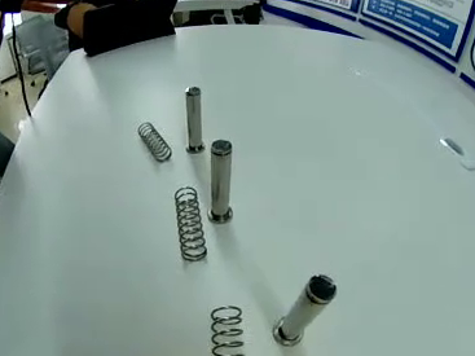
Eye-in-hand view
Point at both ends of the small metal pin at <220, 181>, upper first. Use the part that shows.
<221, 140> and <220, 223>

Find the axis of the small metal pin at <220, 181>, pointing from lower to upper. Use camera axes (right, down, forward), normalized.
(0.05, -0.74, -0.67)

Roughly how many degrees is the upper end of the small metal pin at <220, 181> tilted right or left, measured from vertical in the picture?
0 degrees

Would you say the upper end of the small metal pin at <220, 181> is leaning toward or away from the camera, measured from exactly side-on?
Toward

